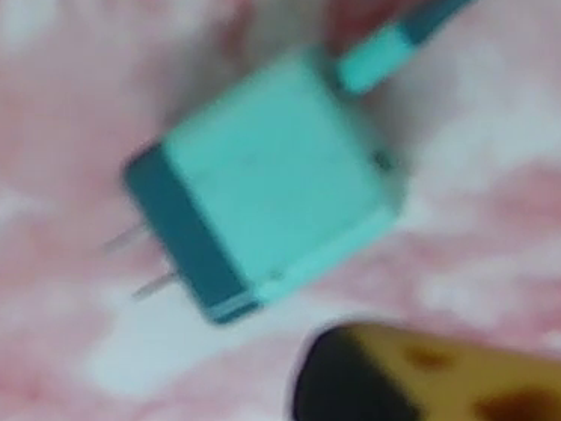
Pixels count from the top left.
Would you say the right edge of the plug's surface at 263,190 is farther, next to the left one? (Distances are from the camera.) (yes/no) No
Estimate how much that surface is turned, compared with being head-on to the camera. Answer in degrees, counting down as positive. 14
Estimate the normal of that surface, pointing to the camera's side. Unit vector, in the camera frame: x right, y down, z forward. (-0.19, 0.25, -0.95)
